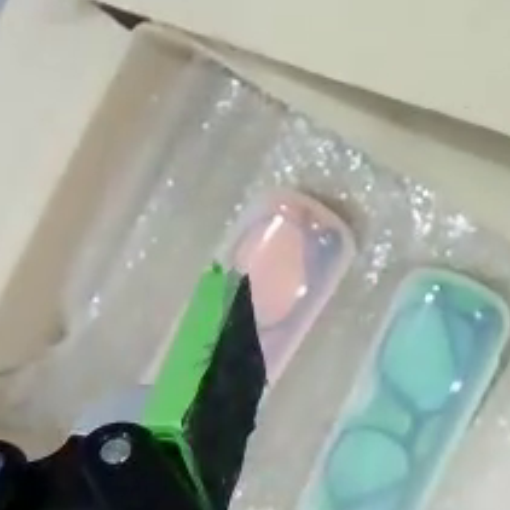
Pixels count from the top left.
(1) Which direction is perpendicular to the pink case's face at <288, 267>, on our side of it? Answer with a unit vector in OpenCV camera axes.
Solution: x=-0.32, y=0.08, z=-0.94
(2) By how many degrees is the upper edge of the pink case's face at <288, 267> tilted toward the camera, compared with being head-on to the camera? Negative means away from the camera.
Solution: 6
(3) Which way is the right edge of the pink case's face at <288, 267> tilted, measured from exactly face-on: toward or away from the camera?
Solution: Toward.
